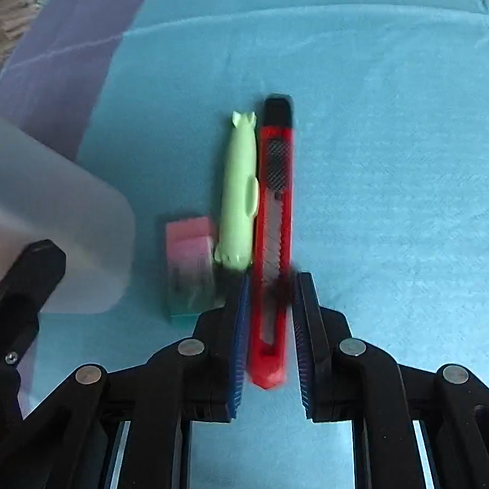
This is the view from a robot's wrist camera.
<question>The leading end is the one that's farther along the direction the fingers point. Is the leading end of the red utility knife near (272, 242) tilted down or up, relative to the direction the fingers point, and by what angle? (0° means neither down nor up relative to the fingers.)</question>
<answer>Up by 58 degrees.</answer>
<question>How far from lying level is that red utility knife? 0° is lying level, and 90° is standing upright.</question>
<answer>0 degrees.</answer>
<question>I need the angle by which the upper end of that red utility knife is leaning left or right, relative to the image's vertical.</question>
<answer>Right by 3 degrees.</answer>
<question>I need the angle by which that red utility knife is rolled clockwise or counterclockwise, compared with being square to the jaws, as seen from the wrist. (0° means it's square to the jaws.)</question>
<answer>Clockwise by 3 degrees.</answer>
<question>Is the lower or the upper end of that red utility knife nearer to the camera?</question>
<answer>Lower.</answer>
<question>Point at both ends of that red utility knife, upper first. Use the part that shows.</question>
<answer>(278, 96) and (265, 388)</answer>
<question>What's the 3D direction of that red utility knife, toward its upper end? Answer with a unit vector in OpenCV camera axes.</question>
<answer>[0.06, -0.99, 0.15]</answer>
